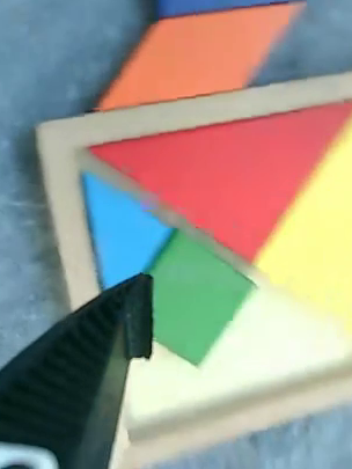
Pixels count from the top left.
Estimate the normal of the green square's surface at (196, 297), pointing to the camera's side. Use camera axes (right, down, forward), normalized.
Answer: [0.22, 0.18, -0.96]
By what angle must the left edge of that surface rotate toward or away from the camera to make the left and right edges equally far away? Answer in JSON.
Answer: {"turn": "away", "degrees": 16}
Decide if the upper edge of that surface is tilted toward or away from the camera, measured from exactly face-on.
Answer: Toward.
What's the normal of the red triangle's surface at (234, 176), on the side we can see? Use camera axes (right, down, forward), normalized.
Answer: [0.22, 0.19, -0.96]
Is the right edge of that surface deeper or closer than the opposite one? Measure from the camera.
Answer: Deeper.
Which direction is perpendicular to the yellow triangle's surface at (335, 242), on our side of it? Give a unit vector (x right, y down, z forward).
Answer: [0.25, 0.20, -0.95]
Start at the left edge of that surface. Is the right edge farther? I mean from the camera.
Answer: Yes.
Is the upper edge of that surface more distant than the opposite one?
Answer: No.
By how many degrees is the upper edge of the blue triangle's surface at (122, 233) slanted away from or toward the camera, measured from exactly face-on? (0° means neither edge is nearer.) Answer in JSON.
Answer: {"direction": "toward", "degrees": 11}
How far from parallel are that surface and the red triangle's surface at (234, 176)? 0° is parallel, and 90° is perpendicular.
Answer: 0°.
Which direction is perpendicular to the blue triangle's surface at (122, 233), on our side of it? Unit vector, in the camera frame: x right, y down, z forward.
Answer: [0.23, 0.20, -0.95]
